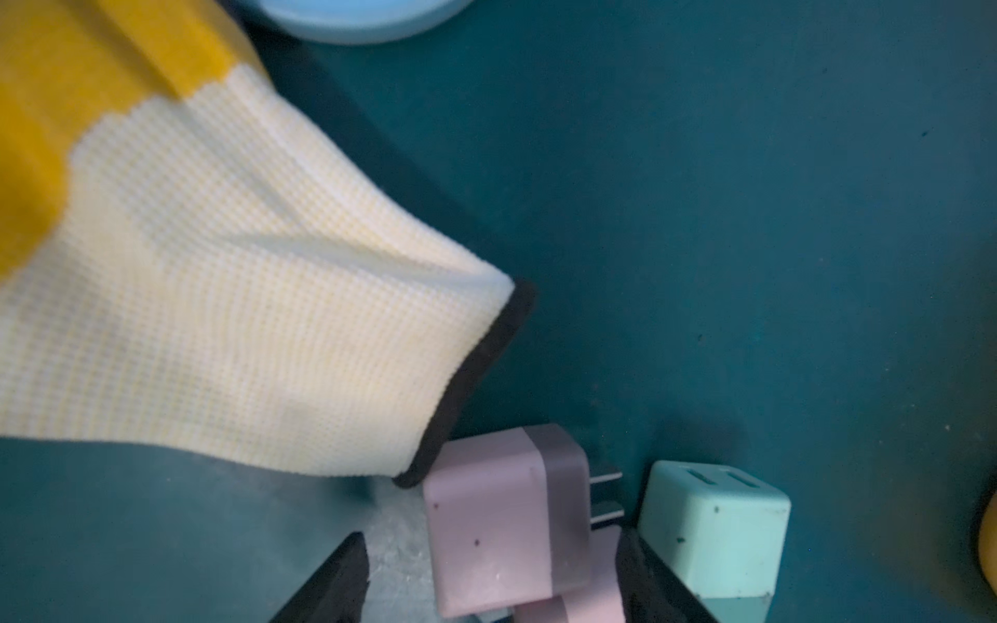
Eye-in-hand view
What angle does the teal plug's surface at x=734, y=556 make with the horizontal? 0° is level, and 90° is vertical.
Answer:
2°.
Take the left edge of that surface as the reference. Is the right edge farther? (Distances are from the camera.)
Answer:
Yes.
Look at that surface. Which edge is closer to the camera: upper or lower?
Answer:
The upper edge.
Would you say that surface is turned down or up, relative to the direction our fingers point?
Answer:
Up.
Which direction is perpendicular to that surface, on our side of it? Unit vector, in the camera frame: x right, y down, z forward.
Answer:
x=0.20, y=0.09, z=-0.98
